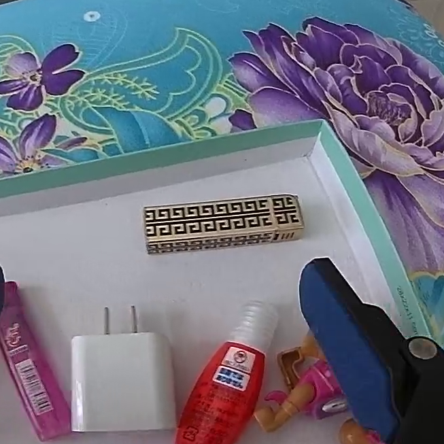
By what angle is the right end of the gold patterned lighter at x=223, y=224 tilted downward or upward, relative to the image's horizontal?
up by 8°
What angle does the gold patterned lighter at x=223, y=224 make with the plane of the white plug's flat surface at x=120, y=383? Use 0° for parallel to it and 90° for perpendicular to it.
2°
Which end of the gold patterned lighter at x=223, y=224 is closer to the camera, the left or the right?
left
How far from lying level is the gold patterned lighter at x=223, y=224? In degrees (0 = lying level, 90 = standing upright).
1°
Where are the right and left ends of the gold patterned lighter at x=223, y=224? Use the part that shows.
x=301, y=212 and x=144, y=233
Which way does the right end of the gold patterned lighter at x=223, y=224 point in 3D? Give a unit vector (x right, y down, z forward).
x=0.98, y=-0.13, z=0.14
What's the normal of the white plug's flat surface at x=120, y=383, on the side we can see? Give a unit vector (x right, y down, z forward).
x=0.10, y=-0.45, z=-0.89
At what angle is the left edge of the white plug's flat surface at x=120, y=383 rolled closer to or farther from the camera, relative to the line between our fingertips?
farther by 3°
